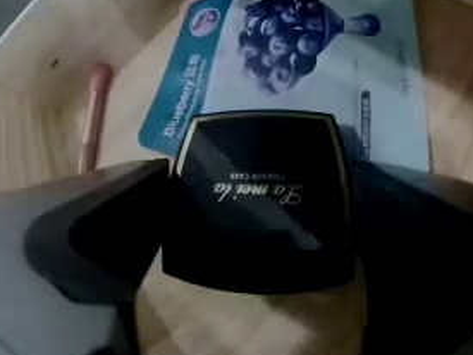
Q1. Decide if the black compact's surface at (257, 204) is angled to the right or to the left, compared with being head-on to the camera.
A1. To the left

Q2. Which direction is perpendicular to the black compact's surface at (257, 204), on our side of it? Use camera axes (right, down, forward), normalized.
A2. [-0.22, -0.13, -0.97]

